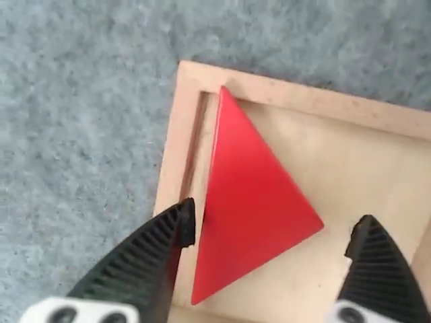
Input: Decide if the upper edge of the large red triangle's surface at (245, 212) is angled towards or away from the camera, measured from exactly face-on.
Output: towards
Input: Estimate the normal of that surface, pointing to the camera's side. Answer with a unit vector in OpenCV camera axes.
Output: (-0.07, 0.36, -0.93)
